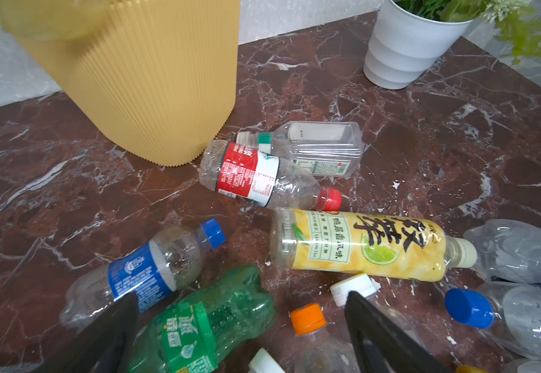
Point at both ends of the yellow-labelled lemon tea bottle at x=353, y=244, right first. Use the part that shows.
x=477, y=258 and x=270, y=234
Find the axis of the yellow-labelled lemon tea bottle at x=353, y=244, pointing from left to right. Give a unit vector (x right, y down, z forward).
[0.99, 0.11, 0.14]
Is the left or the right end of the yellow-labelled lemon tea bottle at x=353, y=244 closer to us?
the left end
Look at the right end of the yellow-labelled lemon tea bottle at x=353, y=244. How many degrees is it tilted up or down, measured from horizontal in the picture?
down by 6 deg
